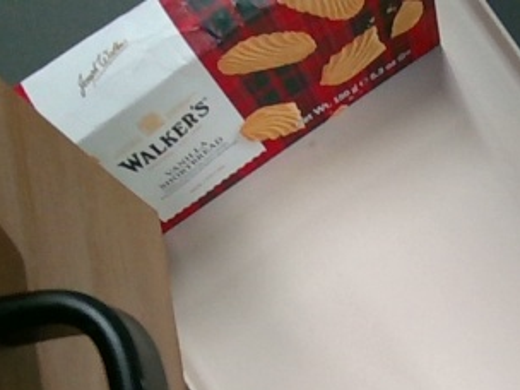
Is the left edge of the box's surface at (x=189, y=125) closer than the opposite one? Yes
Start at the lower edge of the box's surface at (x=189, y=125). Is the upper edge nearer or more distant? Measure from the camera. Nearer
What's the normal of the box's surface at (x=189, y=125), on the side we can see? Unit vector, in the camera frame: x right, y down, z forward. [0.51, 0.70, -0.50]
